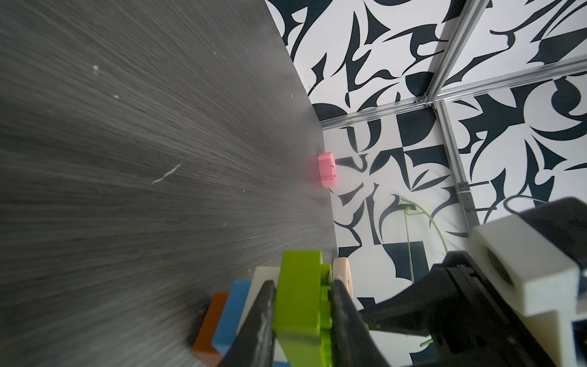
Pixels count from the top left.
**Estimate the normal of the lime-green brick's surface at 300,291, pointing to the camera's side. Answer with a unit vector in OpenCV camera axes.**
(-0.14, -0.66, -0.74)

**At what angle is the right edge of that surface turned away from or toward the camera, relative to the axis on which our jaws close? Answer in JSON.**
{"direction": "toward", "degrees": 7}

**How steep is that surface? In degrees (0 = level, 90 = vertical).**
79 deg

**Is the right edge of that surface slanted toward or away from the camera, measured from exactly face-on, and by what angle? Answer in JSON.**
{"direction": "toward", "degrees": 7}

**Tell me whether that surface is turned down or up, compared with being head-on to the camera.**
Up

